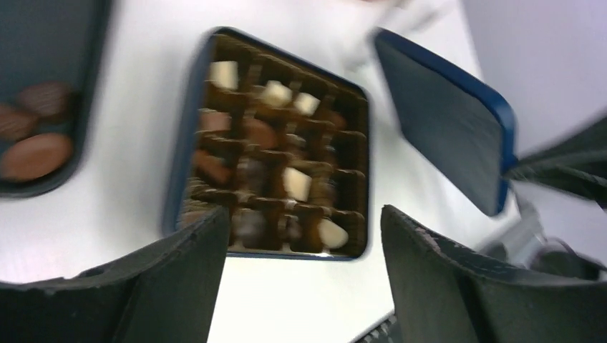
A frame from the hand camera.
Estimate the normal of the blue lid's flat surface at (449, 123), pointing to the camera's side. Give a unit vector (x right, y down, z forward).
x=-0.82, y=0.58, z=0.02
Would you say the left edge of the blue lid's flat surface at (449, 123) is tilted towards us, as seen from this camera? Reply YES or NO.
NO
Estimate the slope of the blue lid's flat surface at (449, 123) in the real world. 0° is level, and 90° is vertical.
56°.
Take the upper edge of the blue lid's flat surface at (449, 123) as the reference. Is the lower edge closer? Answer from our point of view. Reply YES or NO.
NO
